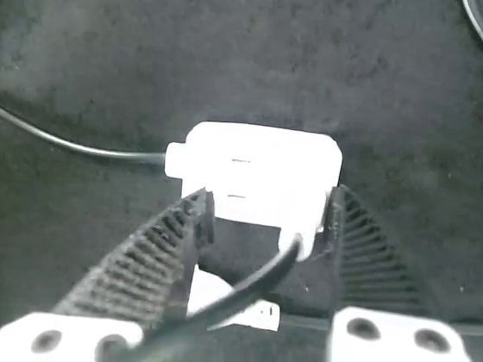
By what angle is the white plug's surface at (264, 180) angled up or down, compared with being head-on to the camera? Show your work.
Normal (right, down, forward): (-0.17, 0.02, -0.99)
Result: 1° down

